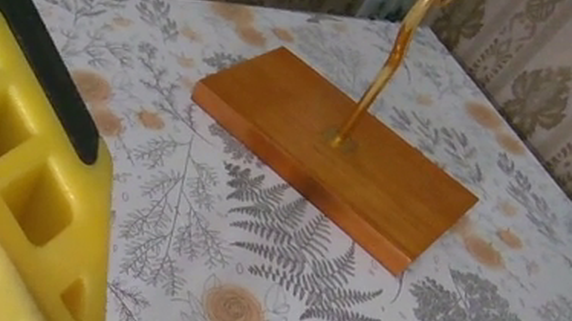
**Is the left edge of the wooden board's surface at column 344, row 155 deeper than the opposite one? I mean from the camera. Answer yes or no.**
No.

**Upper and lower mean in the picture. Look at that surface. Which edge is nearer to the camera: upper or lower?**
The lower edge.

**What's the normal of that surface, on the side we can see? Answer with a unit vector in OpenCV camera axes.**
[0.43, -0.71, -0.56]

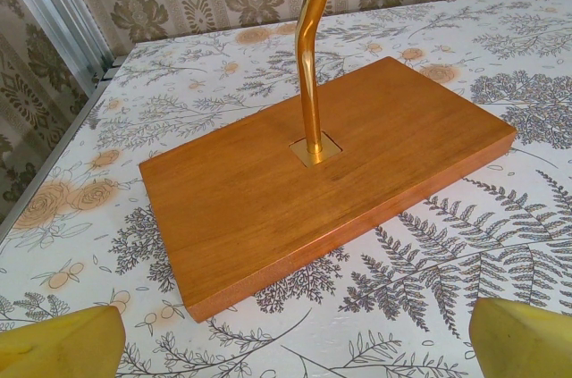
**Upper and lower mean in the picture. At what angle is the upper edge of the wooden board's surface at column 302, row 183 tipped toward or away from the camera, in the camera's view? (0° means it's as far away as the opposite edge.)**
42 degrees away from the camera.

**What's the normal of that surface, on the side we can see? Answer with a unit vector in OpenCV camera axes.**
[-0.15, -0.66, -0.74]

